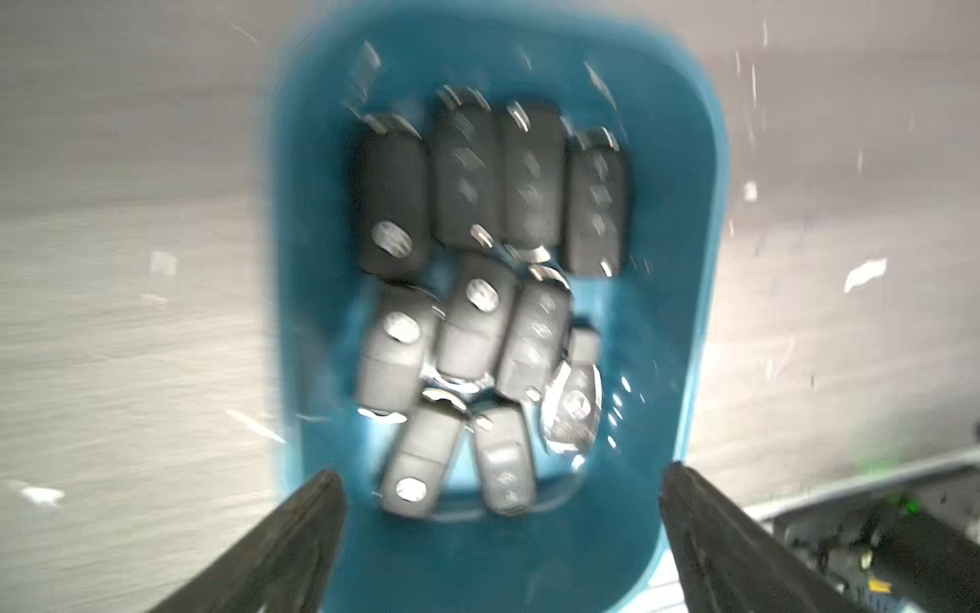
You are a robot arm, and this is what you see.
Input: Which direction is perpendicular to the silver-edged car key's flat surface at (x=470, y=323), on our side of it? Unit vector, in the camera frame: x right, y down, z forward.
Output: [0.10, 0.14, -0.98]
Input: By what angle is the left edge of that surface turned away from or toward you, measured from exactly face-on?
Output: toward by 3 degrees
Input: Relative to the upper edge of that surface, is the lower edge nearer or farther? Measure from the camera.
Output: farther
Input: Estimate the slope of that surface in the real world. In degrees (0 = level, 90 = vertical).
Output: 5 degrees
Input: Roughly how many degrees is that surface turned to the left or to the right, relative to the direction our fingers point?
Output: right by 8 degrees
